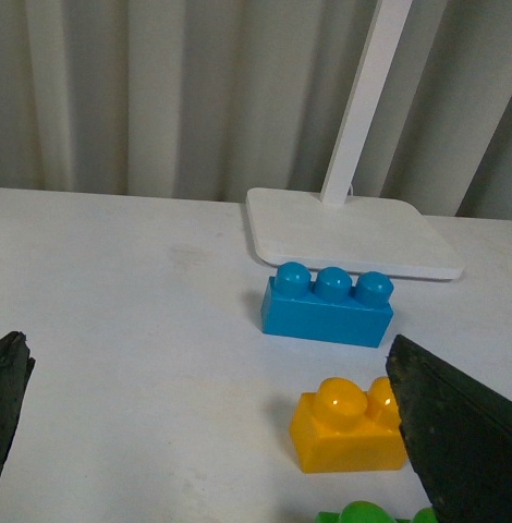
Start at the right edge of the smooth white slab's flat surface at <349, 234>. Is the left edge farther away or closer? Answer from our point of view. closer
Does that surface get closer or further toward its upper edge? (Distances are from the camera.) further
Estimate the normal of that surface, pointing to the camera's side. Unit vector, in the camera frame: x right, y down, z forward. x=0.19, y=-0.83, z=-0.53
